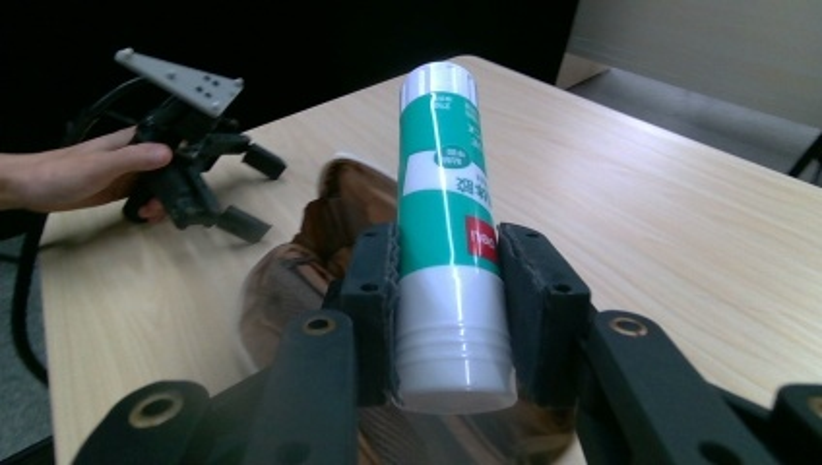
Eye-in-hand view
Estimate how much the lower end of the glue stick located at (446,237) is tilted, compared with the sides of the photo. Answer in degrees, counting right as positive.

4

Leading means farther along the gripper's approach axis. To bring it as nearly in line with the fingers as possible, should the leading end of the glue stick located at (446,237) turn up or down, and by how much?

turn it 39° down

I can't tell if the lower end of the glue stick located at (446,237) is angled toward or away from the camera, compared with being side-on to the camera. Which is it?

toward the camera

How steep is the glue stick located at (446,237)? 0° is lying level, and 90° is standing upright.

13°

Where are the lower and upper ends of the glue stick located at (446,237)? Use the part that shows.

(459,414) and (434,62)

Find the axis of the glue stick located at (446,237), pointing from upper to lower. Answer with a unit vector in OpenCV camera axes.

(0.01, 0.83, -0.56)

